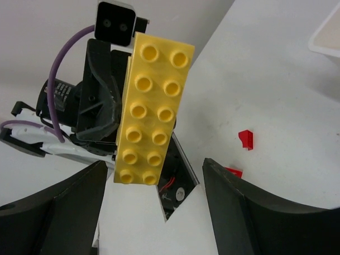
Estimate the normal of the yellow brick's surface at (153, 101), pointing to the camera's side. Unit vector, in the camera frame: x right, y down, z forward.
(0.15, 0.44, -0.88)

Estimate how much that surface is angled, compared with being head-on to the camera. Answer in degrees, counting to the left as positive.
-5

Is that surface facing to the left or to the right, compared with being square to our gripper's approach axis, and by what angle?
Right by 7°

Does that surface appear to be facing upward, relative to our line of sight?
No

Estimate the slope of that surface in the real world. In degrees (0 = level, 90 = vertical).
82°

